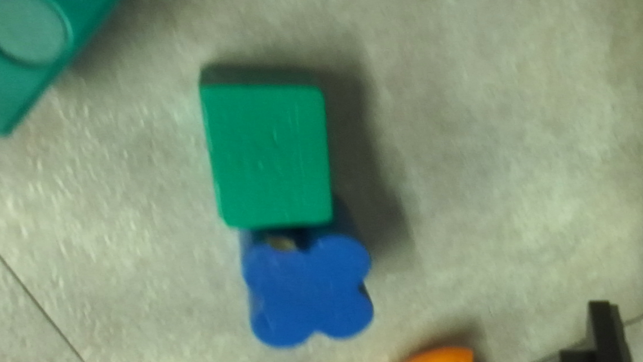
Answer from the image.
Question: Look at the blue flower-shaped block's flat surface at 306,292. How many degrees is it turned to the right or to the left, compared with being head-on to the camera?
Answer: right by 6 degrees

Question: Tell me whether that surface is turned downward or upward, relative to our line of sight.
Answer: down

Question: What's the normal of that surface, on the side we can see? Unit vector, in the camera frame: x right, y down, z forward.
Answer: (0.10, 0.28, -0.95)

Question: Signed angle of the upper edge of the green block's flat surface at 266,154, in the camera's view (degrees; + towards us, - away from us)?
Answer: 14

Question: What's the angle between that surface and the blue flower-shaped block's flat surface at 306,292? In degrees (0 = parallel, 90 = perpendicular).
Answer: 1 degree

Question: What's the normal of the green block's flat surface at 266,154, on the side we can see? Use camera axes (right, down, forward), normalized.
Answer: (0.09, 0.27, -0.96)

